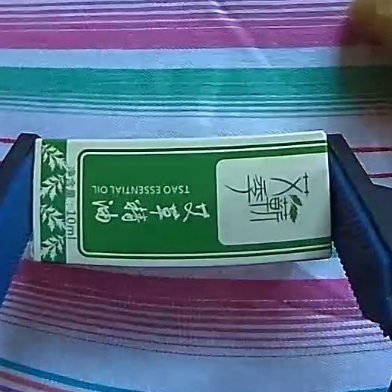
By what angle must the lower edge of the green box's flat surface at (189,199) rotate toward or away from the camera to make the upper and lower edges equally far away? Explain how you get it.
Normal (right, down, forward): [-0.04, 0.04, -1.00]
Result: Turn it 3 deg toward the camera

